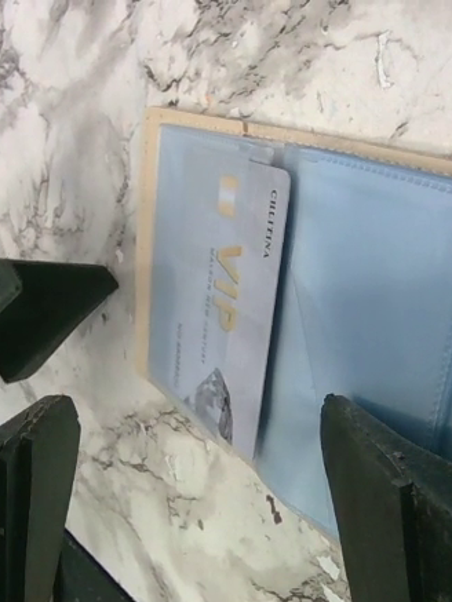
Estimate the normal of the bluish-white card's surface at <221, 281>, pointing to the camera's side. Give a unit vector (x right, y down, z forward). x=-0.84, y=0.09, z=-0.53
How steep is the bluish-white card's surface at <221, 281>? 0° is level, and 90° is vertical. 1 deg
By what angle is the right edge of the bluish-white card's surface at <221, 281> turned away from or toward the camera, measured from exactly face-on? toward the camera by 58 deg
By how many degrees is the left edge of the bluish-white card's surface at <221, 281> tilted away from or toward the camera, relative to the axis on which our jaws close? away from the camera by 58 deg
